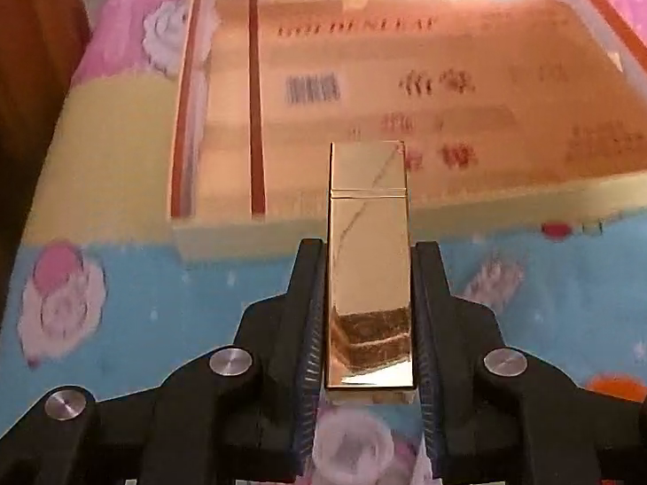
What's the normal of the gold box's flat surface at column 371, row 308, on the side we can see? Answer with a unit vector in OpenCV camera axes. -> [-0.10, -0.39, -0.92]
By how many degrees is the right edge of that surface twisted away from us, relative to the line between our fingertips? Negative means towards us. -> -2
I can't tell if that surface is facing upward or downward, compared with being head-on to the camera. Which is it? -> Upward
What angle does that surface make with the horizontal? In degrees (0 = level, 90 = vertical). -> 12 degrees
